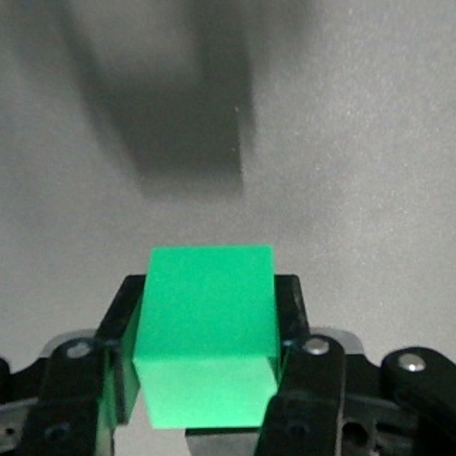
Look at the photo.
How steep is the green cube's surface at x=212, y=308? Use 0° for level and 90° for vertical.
86 degrees.
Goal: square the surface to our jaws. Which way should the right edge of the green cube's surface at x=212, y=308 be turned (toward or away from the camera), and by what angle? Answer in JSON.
{"turn": "none", "degrees": 0}
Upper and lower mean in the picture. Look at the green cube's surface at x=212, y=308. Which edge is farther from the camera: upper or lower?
Upper.
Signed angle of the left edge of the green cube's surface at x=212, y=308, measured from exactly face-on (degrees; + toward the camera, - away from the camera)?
-4
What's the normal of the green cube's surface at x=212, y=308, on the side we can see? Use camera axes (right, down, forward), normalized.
(-0.04, -0.67, -0.74)
